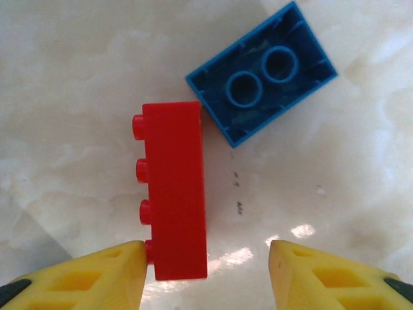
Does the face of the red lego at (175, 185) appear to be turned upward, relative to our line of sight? no
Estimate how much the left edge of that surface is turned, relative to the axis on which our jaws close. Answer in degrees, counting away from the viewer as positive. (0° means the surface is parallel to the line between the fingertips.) -1
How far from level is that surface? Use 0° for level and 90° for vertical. 2 degrees
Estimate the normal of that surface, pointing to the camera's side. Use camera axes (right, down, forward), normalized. [0.02, 0.10, -0.99]
